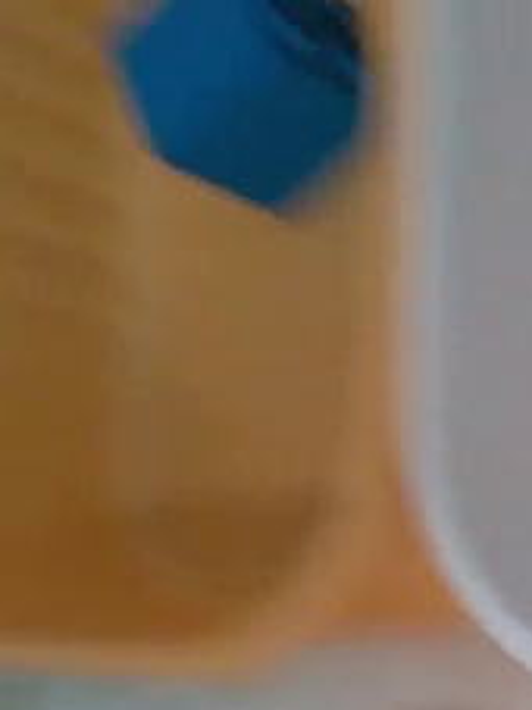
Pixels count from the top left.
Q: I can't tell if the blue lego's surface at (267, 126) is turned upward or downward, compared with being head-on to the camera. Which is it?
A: Downward
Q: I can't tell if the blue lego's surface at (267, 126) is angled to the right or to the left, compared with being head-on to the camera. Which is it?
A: To the right
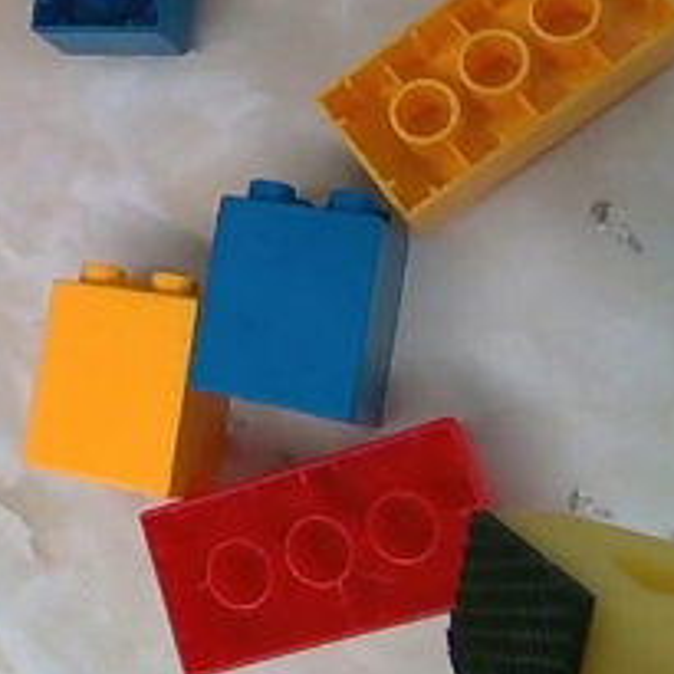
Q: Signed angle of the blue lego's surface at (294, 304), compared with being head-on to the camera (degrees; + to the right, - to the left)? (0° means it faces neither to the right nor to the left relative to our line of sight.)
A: -13
